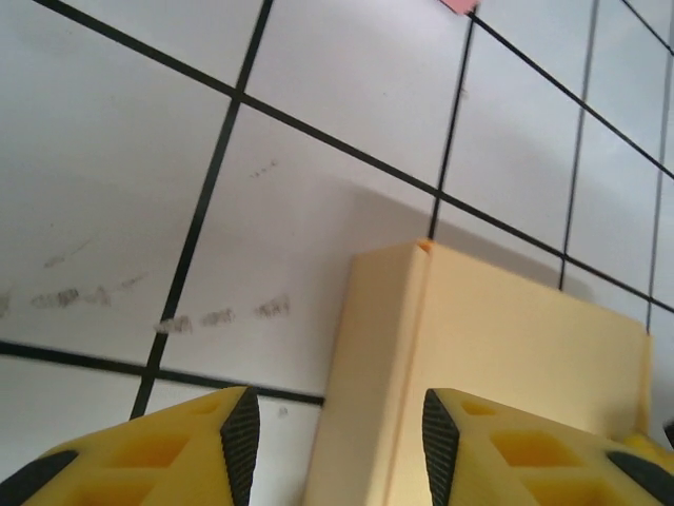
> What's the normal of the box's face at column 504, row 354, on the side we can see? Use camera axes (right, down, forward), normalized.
(0.48, -0.09, -0.87)
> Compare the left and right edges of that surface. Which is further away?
the right edge
